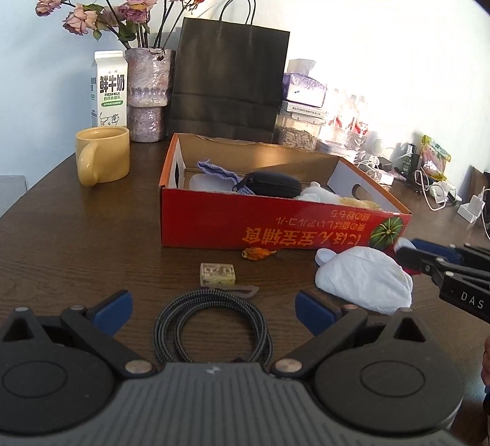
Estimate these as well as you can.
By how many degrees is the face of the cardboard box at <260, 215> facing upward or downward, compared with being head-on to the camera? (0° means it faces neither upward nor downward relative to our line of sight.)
35 deg down.
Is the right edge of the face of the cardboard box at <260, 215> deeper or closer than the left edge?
Deeper.
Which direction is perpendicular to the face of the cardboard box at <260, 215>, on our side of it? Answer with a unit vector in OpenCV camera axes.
[0.16, 0.58, -0.79]
